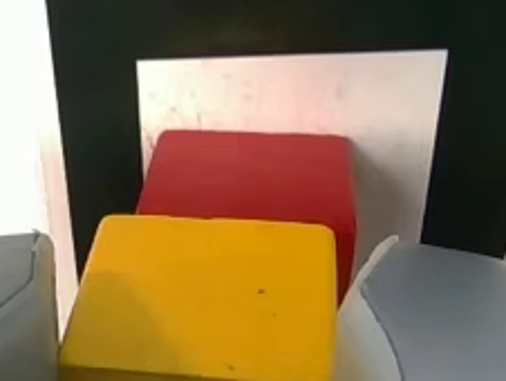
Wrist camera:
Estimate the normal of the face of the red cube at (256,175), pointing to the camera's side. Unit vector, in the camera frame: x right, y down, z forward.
(0.05, -0.90, -0.44)

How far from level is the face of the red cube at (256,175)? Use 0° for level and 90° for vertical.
88°

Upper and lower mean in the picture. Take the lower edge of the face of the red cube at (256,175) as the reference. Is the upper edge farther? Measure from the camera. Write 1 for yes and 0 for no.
1

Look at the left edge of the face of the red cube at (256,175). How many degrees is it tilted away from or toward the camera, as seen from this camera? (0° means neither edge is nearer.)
7° toward

